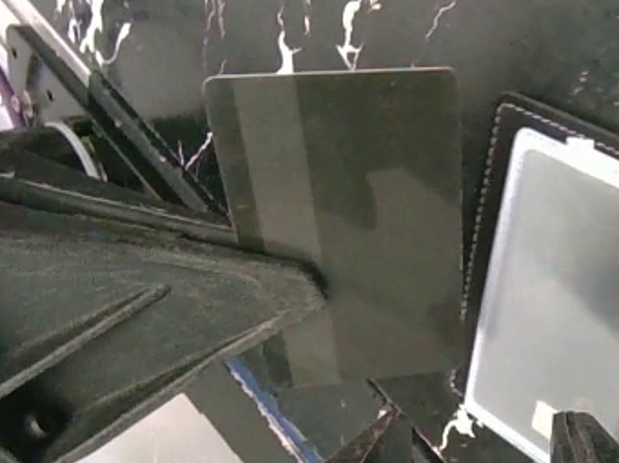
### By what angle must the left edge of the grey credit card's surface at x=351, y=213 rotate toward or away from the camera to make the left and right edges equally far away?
turn it 1° toward the camera

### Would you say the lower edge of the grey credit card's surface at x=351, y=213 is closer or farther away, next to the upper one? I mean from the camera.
farther away

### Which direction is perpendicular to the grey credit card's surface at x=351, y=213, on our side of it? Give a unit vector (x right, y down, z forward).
(-0.06, 0.43, -0.90)

